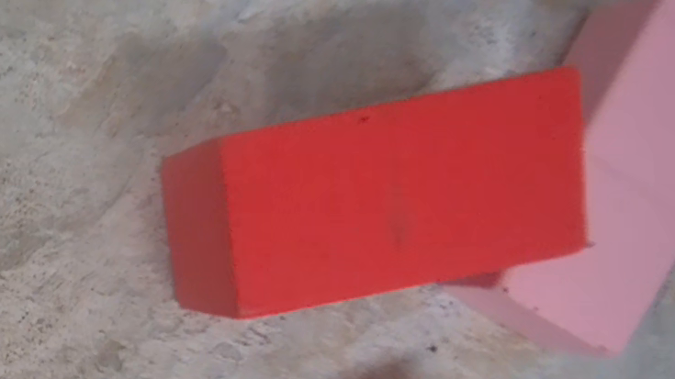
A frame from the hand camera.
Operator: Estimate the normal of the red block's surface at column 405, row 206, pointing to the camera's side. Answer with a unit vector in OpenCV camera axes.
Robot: [0.53, -0.03, -0.85]
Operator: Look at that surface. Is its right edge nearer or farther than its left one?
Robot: Farther.
